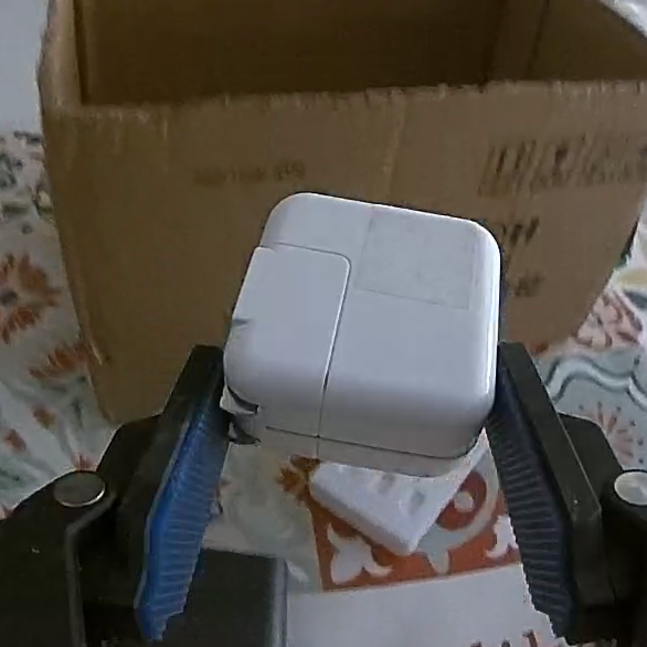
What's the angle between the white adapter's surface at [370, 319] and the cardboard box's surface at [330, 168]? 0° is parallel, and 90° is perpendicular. 82 degrees
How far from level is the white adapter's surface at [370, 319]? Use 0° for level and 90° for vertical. 10 degrees
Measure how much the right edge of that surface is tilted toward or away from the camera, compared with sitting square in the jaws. 4 degrees away from the camera
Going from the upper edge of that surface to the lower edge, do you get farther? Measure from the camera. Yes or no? no
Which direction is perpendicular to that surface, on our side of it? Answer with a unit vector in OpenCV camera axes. [0.05, -0.51, -0.86]
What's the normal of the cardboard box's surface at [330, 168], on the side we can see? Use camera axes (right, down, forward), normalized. [0.27, 0.76, -0.59]
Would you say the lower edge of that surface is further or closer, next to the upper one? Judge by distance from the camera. further
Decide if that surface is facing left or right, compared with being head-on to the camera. right
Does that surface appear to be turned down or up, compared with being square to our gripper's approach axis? down
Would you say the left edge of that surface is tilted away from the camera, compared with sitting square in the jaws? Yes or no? no
